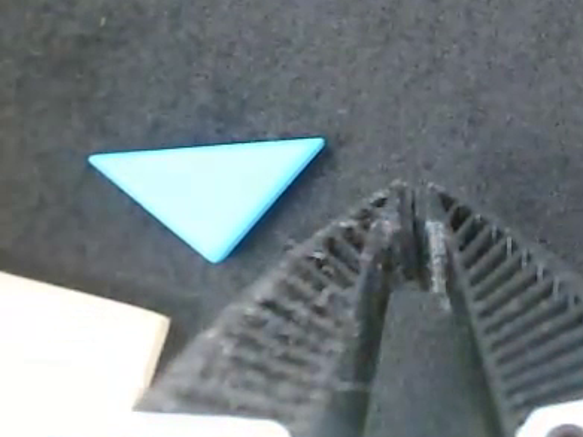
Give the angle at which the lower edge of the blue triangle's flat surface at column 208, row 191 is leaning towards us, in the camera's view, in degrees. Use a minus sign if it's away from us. 4
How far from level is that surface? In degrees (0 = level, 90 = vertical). 1 degree
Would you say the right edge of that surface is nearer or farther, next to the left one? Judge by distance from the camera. nearer
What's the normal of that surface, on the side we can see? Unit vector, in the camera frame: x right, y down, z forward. x=-0.11, y=-0.02, z=-0.99
